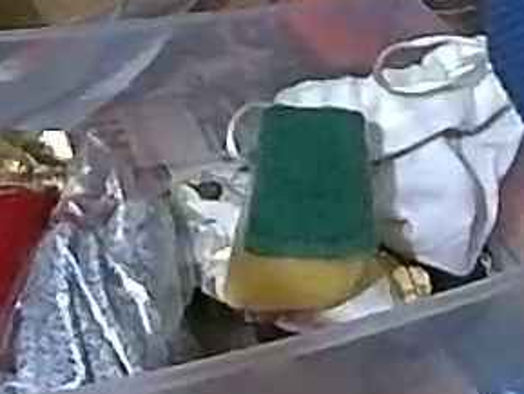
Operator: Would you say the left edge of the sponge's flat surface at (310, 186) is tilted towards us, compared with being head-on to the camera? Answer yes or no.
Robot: yes
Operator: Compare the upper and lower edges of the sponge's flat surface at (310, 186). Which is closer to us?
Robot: lower
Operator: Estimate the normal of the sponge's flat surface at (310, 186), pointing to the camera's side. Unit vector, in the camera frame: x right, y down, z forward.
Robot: (0.20, -0.69, -0.70)
